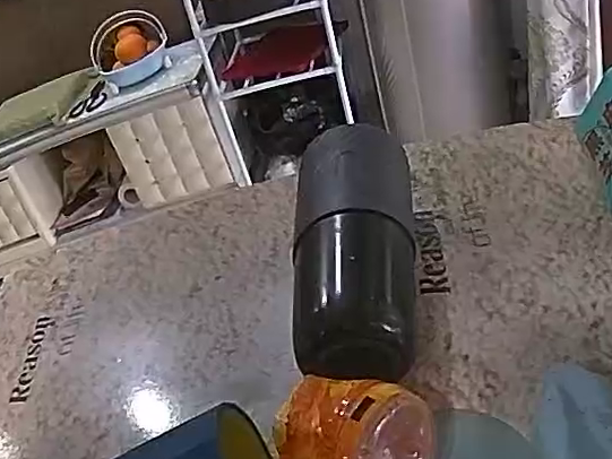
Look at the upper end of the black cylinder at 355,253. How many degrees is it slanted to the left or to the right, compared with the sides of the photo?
0°
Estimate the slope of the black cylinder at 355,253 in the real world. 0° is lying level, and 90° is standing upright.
7°
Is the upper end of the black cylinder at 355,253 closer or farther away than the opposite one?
Farther away
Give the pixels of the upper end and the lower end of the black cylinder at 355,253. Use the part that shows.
357,125 and 357,380
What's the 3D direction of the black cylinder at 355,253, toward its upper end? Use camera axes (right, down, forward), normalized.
[0.04, -0.72, 0.70]
